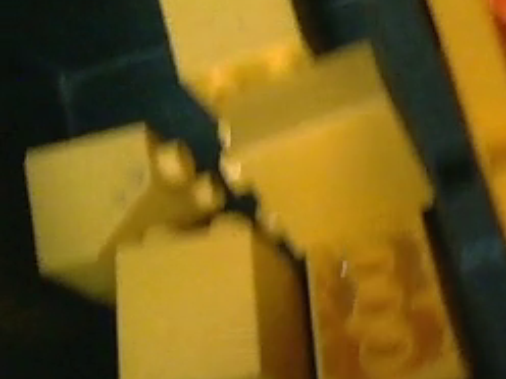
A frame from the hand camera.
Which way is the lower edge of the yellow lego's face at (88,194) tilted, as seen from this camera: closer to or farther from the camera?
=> Closer to the camera.
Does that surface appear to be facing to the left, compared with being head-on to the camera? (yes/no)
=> Yes.
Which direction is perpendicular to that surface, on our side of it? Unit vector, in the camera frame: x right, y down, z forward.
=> [-0.38, -0.44, -0.82]
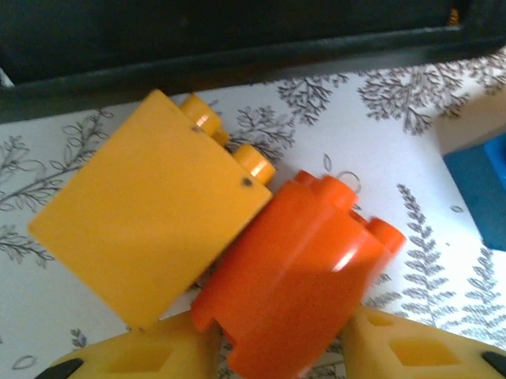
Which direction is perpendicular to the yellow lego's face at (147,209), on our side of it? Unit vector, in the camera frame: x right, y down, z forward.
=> [-0.05, -0.05, -1.00]
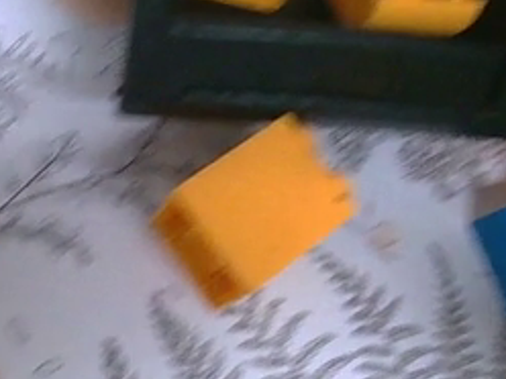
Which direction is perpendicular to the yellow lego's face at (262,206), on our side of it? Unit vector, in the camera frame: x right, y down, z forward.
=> [0.31, -0.28, -0.91]
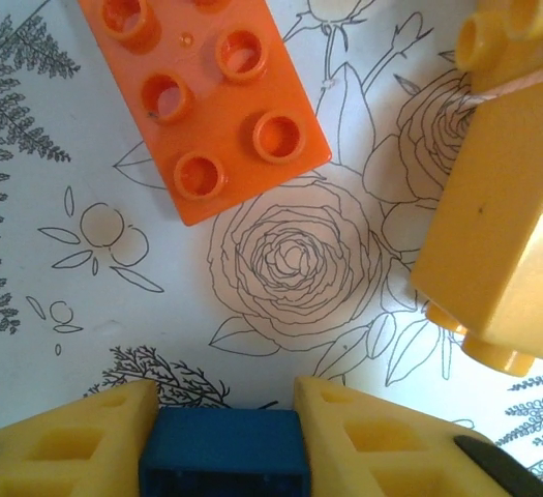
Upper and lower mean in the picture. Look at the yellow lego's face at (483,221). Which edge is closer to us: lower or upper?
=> The lower edge.
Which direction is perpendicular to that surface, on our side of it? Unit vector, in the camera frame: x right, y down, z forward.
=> [-0.96, -0.28, -0.08]
